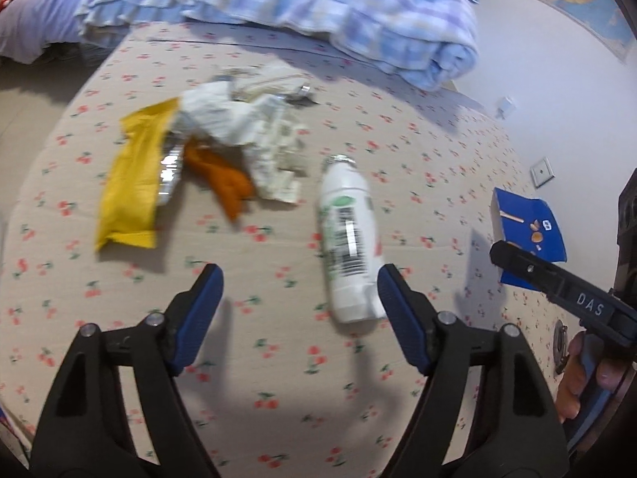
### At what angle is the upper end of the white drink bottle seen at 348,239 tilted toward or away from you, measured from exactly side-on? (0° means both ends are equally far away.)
Away from me by 22 deg

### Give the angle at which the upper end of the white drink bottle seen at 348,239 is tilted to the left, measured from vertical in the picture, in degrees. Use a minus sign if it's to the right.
4

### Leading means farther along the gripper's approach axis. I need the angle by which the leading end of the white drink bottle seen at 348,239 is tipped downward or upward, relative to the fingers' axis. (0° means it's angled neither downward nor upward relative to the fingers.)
Upward by 46 deg

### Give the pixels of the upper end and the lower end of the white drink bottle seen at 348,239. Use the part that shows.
340,154 and 353,323

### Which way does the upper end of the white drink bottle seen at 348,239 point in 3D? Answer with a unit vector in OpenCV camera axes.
(-0.03, -0.94, 0.35)

